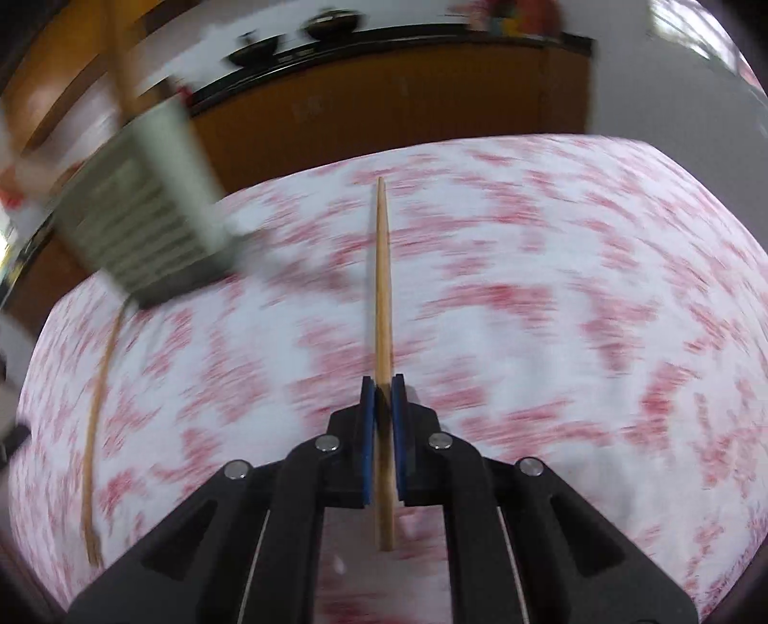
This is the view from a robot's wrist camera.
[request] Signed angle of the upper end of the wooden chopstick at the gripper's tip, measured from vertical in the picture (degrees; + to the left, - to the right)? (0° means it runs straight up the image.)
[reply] 1
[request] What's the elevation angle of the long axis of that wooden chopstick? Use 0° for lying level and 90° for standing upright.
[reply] 2 degrees
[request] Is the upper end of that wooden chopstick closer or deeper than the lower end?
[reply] Deeper
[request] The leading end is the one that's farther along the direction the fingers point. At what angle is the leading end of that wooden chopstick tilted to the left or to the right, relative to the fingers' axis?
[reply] 0 degrees
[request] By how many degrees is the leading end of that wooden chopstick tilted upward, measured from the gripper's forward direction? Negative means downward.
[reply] 35
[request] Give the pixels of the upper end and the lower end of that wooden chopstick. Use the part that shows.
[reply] x=381, y=177 and x=385, y=551
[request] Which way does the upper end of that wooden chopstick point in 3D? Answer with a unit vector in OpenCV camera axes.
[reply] (-0.01, -0.76, 0.64)
